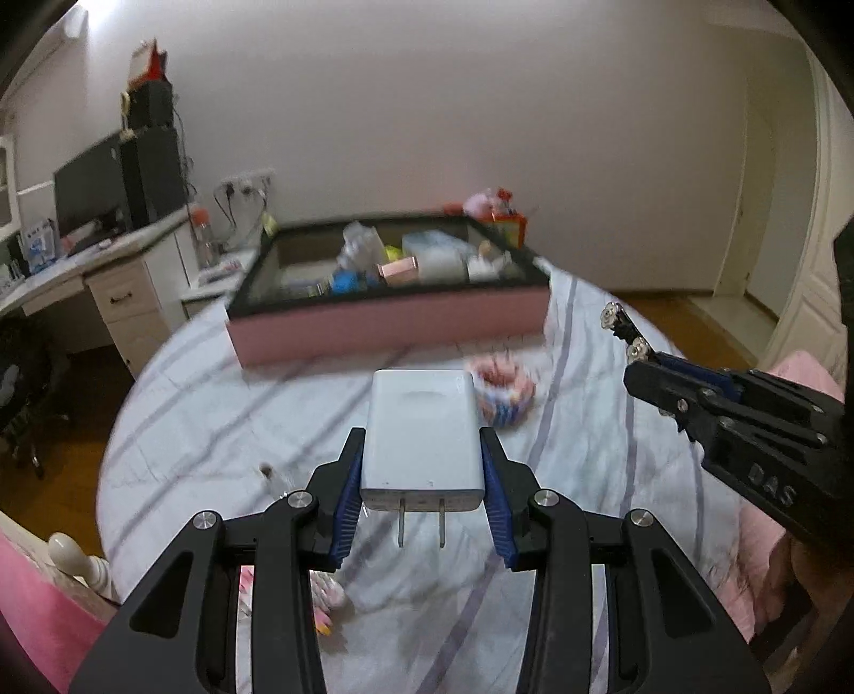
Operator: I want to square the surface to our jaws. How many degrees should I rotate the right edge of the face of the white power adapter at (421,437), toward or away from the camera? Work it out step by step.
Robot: Normal (right, down, forward): [0.01, -0.72, -0.69]
Line between the fingertips: [1.00, 0.01, 0.04]
Result: Turn it away from the camera by 1 degree.
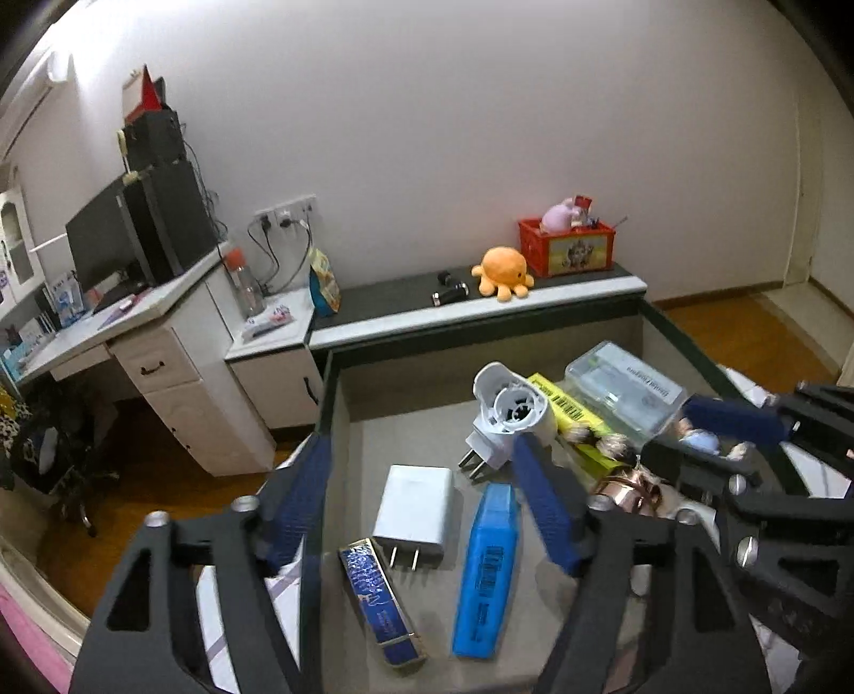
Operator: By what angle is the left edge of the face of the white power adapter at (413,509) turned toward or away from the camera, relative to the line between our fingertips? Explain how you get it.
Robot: Normal (right, down, forward): [-0.11, -0.79, -0.60]
Line between the fingertips: [1.00, 0.01, 0.04]
Result: Away by 8 degrees.
